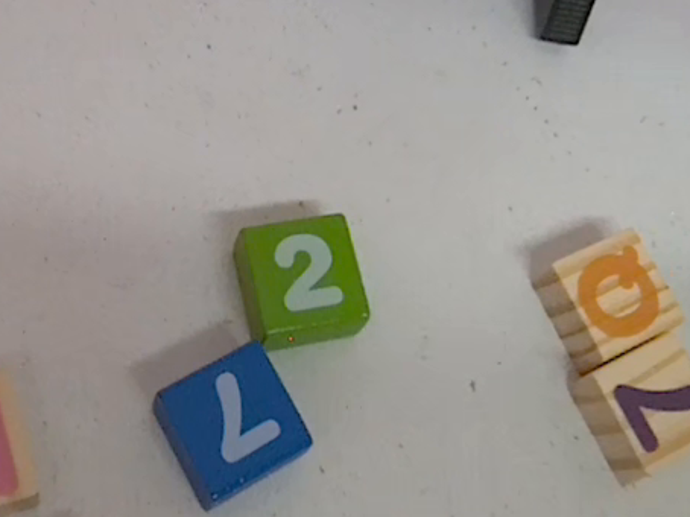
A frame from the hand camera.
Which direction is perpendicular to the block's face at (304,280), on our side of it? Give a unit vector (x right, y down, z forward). [0.22, -0.33, -0.92]
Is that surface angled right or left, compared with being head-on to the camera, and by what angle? Right by 11 degrees.
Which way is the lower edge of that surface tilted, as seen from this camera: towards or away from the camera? Towards the camera.
